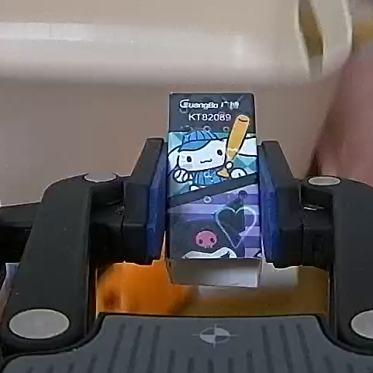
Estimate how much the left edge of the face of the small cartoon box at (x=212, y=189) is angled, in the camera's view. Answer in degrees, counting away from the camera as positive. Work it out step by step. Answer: Normal (right, down, forward): x=-0.08, y=-0.62, z=-0.78
Result: 3
